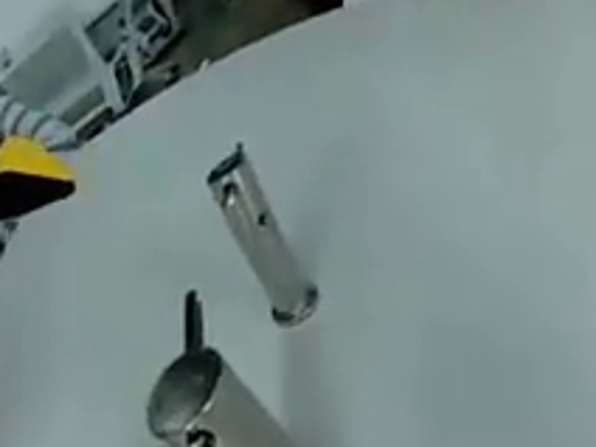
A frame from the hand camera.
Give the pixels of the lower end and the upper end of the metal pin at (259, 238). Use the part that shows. (305, 320) and (219, 155)
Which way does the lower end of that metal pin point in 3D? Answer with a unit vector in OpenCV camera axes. x=0.39, y=0.75, z=0.54
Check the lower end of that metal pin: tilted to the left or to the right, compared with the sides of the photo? Right
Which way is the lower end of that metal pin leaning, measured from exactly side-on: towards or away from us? Away
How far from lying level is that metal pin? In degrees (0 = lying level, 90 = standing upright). 89°
